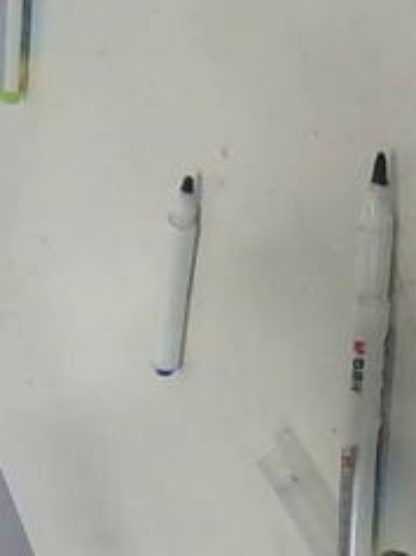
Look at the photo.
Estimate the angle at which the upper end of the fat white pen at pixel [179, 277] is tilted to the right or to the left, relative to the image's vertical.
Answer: to the right by 7°
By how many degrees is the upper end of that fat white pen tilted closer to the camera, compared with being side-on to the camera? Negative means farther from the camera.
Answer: 43
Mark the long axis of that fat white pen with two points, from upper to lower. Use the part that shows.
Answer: [191, 176] and [167, 376]
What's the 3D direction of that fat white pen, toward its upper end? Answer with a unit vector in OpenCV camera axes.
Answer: x=0.13, y=-0.73, z=-0.67
